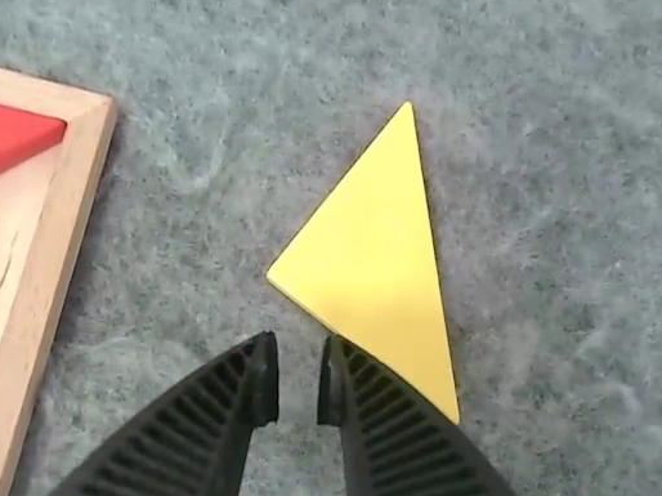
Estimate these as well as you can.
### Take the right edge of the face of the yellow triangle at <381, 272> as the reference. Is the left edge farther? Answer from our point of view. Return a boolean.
False

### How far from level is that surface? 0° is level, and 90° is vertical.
1 deg.

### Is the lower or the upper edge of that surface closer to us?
The lower edge.

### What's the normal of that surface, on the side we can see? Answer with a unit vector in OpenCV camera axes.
(0.15, -0.22, -0.96)

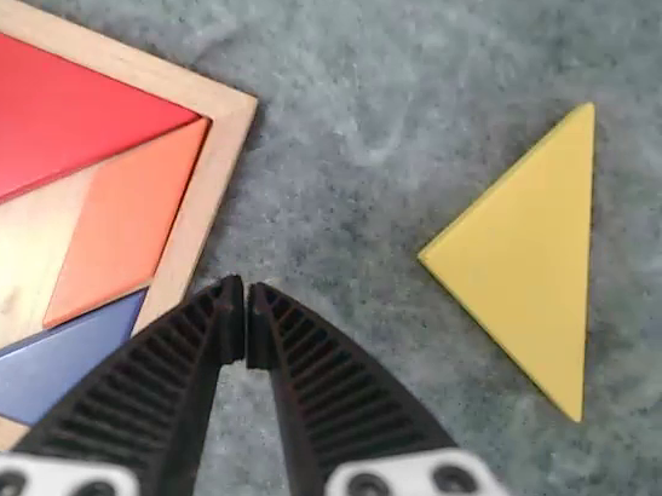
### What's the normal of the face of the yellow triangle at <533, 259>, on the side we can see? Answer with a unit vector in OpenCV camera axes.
(0.11, 0.07, -0.99)

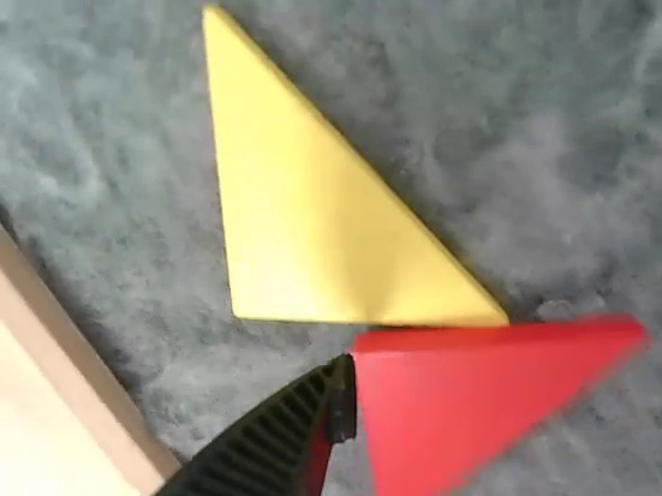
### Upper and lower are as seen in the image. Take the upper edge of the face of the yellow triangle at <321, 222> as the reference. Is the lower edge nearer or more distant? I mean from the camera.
More distant.

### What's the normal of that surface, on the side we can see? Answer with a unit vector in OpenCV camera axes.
(-0.14, 0.35, -0.93)

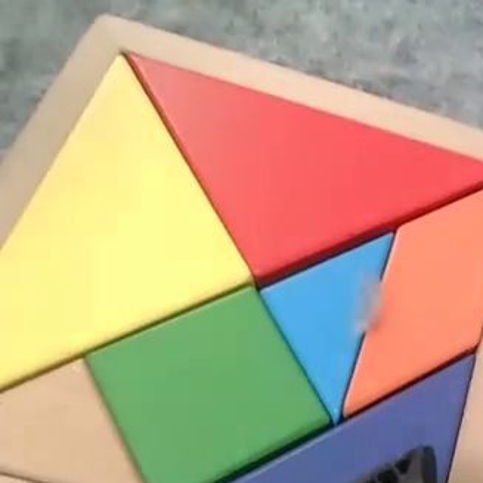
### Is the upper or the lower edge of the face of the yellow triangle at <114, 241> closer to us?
The lower edge.

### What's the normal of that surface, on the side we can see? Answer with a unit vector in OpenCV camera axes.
(-0.14, -0.53, -0.84)

